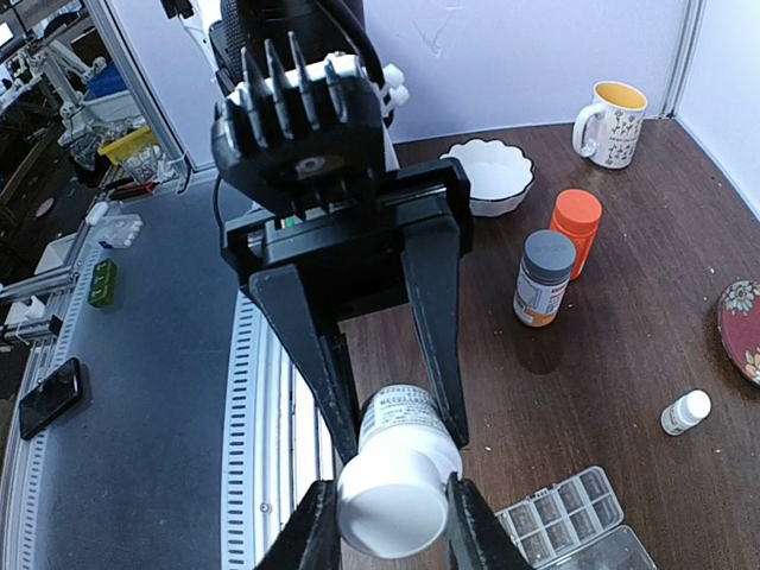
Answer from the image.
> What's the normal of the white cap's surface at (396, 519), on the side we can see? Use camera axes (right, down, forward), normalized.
[0.00, 0.10, -0.99]
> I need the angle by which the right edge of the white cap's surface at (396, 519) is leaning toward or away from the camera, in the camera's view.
3 deg away
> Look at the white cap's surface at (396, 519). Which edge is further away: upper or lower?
Lower
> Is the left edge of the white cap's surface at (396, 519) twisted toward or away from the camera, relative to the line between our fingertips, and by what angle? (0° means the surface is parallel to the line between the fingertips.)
2 deg toward
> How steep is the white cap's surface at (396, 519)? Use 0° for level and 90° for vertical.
41 deg
